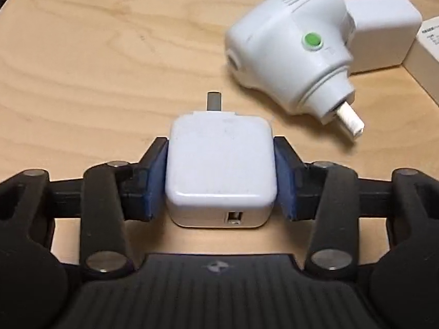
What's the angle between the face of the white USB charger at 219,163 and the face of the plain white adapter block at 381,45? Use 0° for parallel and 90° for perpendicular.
89 deg.

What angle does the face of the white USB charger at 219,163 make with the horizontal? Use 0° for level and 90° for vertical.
7 deg.

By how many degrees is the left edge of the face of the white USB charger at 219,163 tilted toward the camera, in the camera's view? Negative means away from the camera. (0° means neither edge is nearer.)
2

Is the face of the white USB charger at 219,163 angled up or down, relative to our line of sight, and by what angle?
Up by 35 deg.

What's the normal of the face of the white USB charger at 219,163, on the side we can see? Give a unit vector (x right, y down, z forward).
(0.02, -0.57, -0.82)

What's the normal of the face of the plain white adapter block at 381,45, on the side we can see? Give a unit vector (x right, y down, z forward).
(0.12, 0.83, -0.55)

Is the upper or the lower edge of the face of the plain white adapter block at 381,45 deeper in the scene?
Lower.

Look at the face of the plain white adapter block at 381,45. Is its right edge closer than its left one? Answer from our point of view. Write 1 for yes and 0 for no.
0

